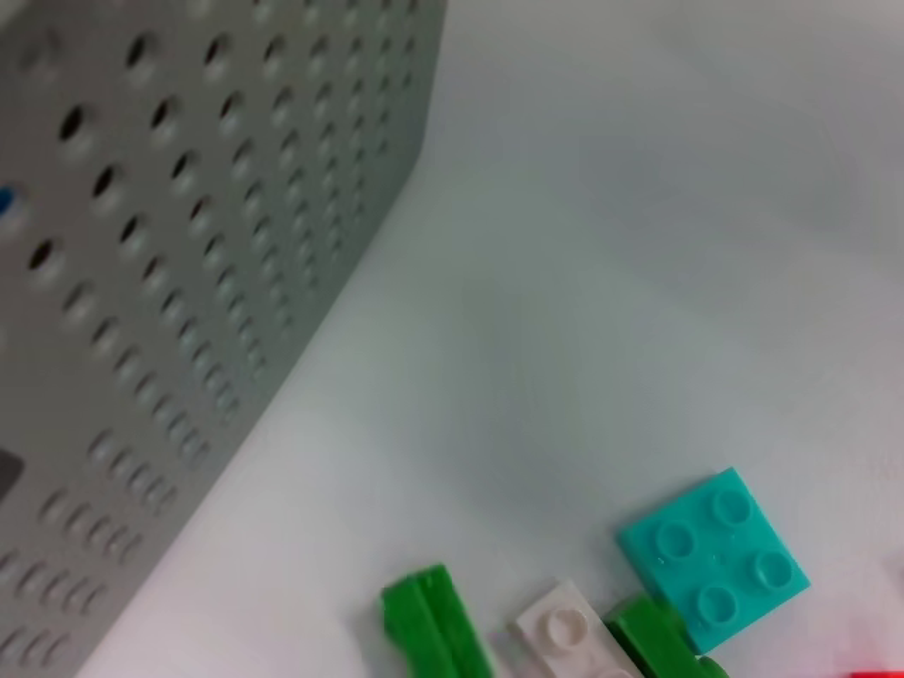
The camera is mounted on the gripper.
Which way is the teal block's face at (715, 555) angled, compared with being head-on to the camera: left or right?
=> right
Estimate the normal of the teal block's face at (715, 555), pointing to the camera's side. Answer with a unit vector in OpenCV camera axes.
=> (0.10, -0.36, -0.93)
